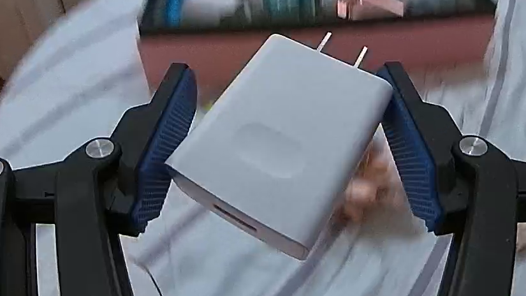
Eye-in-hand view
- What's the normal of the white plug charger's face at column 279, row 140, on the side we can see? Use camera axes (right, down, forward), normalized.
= (0.01, -0.36, -0.93)
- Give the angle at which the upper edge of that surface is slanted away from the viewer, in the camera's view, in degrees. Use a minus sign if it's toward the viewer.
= 23
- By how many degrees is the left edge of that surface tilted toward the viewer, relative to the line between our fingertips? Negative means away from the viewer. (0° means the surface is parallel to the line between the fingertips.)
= 2
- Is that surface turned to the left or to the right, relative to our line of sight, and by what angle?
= Right by 3°
